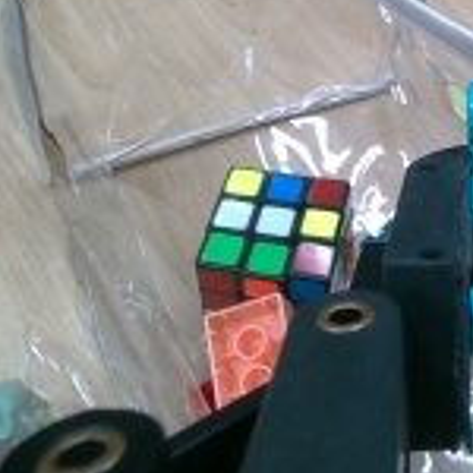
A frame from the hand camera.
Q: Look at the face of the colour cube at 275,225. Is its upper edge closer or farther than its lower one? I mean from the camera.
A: Farther.
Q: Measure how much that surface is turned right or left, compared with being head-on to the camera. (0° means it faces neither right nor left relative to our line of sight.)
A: 3° left.
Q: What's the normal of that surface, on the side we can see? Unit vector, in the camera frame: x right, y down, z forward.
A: x=-0.08, y=-0.56, z=-0.82
